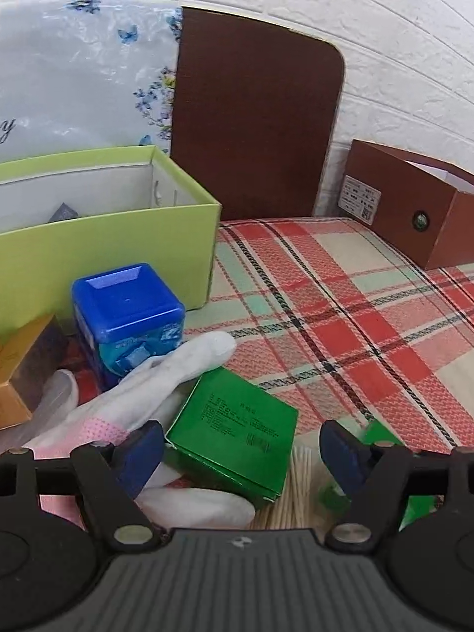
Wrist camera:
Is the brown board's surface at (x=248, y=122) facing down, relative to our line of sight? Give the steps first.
Normal (right, down, forward): [0.45, 0.58, -0.68]
Result: Yes
